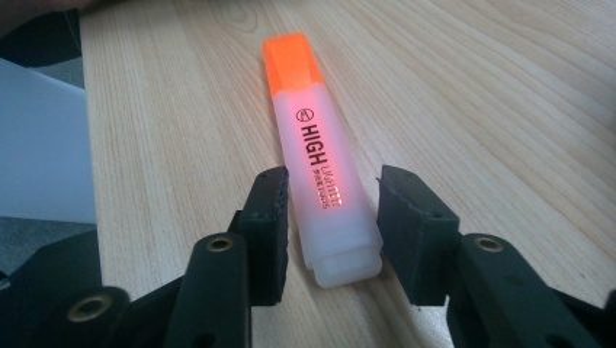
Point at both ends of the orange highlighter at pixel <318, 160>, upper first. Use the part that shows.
<282, 36> and <353, 281>

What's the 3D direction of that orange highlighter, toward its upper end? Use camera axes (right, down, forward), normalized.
[-0.22, -0.83, 0.51]

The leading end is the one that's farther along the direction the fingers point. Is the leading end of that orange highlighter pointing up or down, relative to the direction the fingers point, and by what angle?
up by 40 degrees

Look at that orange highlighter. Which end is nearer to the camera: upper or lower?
the lower end

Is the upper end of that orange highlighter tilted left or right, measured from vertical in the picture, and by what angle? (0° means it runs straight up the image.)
left by 16 degrees

